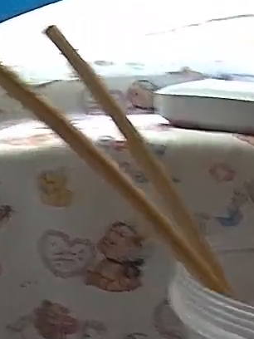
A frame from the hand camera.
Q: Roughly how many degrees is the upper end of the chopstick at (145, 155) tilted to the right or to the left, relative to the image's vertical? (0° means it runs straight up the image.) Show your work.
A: Ends: upper (48, 26); lower (227, 295)
Result: 34 degrees to the left
